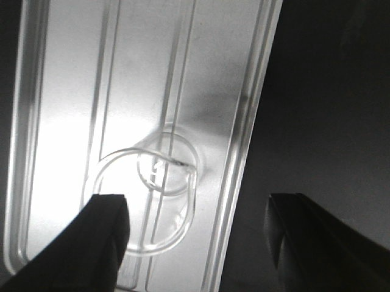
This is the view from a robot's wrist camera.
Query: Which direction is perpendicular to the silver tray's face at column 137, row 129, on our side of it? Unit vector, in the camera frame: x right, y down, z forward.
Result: [-0.13, 0.15, -0.98]
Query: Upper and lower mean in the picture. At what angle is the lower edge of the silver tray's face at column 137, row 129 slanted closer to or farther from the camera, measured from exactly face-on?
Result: farther by 6 degrees
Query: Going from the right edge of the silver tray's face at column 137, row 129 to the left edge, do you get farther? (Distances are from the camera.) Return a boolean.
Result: true
